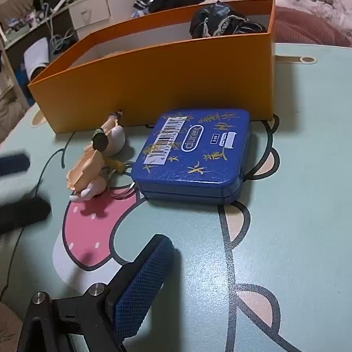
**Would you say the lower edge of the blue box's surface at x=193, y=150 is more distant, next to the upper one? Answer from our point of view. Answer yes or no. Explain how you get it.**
Normal (right, down, forward): (-0.30, -0.61, -0.73)
Result: no

